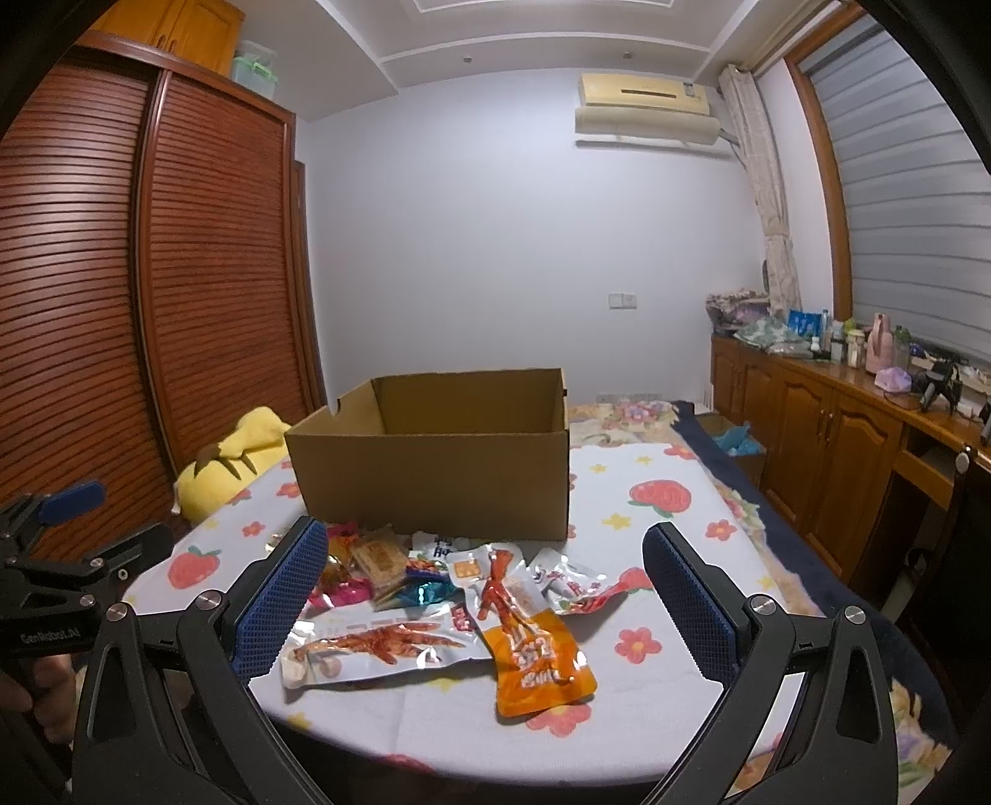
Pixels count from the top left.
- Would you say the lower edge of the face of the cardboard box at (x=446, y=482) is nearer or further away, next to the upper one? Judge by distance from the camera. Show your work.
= Normal (right, down, forward): [-0.15, 0.36, -0.92]
Result: Further away
